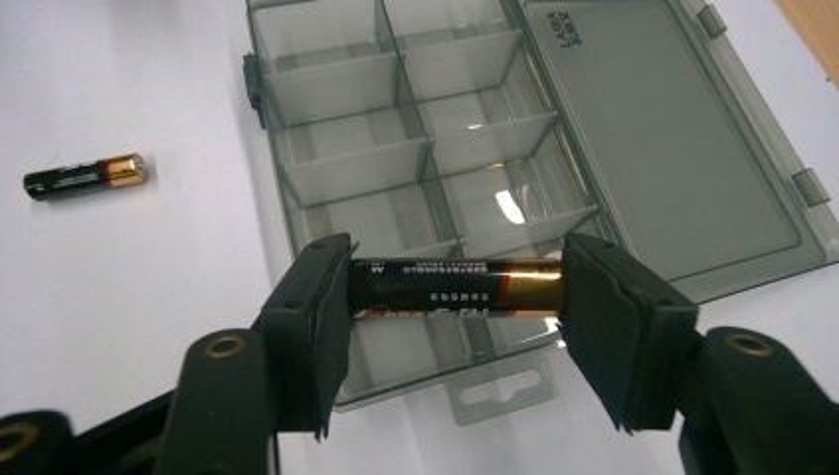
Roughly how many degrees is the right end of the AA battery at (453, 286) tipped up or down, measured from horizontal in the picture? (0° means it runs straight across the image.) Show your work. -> Ends: right (562, 287); left (348, 284)
Result: Down by 1 deg
